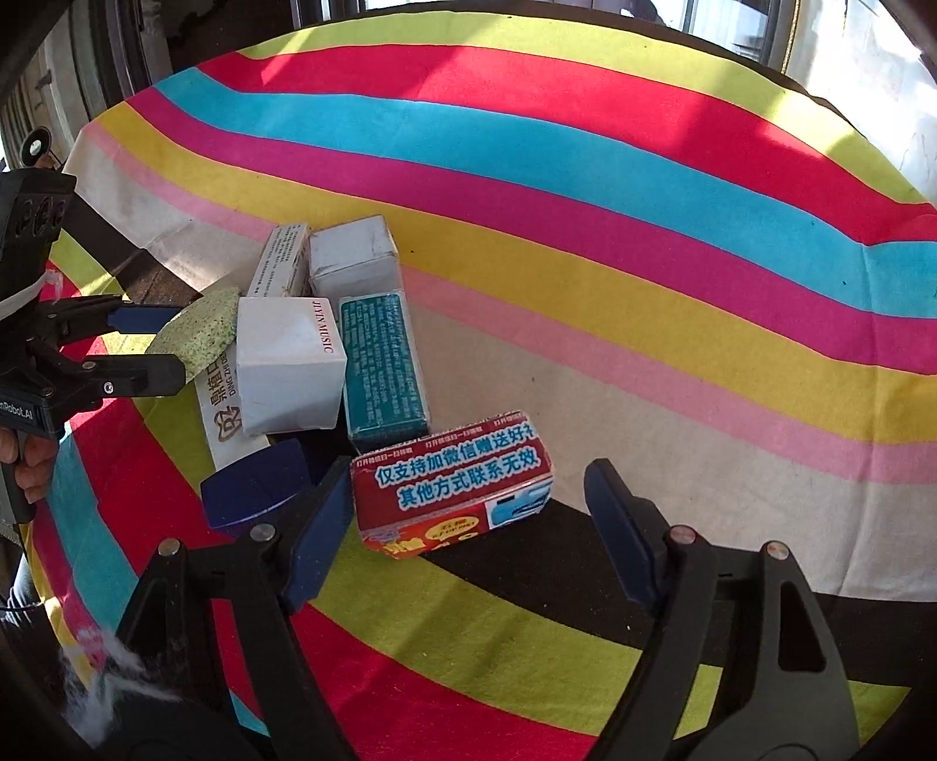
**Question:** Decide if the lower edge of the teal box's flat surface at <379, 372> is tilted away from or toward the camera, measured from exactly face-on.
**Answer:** toward

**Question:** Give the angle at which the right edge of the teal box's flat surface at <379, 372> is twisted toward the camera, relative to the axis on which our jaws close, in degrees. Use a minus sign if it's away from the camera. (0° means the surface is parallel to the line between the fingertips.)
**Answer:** -2

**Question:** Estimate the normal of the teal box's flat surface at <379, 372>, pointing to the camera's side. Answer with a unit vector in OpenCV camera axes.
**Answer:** x=0.02, y=-0.53, z=-0.85

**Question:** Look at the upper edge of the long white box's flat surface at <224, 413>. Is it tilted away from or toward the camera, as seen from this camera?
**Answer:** away

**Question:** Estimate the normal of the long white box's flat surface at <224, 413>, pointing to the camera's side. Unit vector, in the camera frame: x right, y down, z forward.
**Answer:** x=-0.05, y=-0.49, z=-0.87

